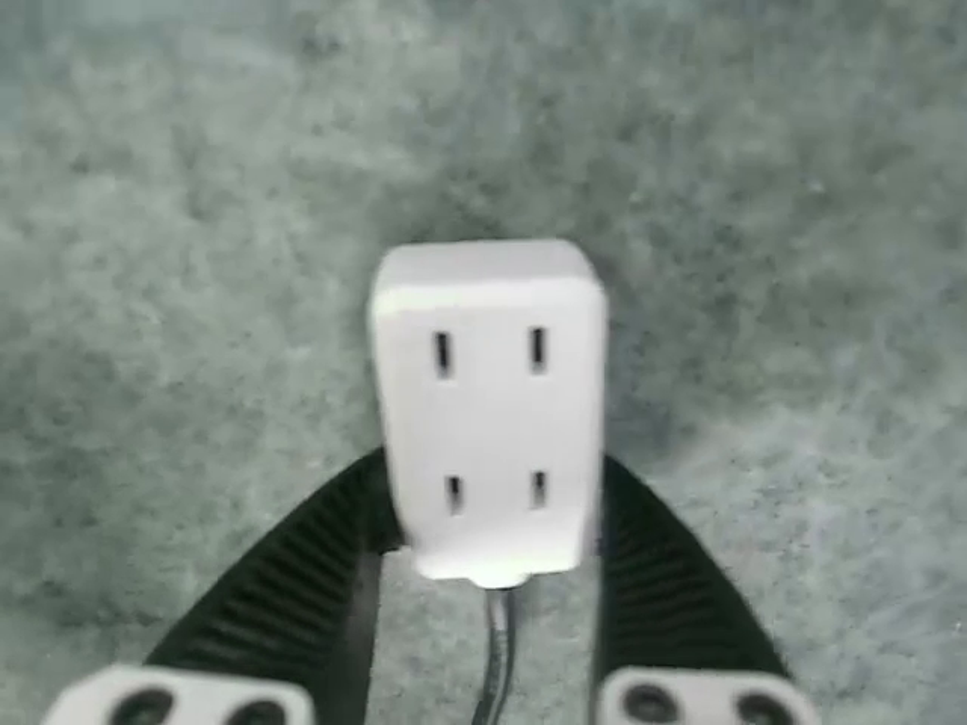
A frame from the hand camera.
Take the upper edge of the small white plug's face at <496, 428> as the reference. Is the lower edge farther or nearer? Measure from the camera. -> Farther.
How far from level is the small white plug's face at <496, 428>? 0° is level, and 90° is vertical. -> 1 degree.
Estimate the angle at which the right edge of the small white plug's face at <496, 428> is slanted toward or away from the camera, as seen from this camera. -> Away by 1 degree.
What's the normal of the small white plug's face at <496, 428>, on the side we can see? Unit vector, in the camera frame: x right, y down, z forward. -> (0.00, 0.51, -0.86)
